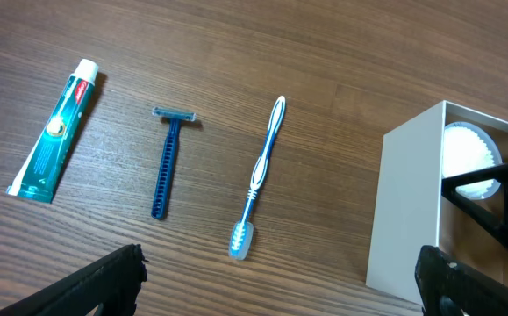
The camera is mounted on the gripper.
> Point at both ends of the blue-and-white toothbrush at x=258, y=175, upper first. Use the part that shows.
x=283, y=96 and x=233, y=258
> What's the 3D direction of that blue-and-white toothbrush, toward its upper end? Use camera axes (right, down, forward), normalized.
(0.28, -0.88, 0.38)
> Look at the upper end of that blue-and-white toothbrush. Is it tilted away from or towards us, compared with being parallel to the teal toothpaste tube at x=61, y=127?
Away from us
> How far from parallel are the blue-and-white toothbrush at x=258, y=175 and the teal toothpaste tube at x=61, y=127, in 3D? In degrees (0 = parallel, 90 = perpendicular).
13°
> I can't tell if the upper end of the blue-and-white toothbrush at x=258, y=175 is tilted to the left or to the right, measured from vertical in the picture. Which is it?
To the right
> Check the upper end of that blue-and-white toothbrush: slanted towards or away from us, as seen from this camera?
Away from us
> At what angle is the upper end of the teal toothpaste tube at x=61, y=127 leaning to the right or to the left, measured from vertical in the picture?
To the right by 24°
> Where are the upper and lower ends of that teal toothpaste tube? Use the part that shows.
x=91, y=61 and x=28, y=199
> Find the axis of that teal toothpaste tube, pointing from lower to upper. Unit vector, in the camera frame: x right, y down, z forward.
(0.28, -0.94, 0.18)
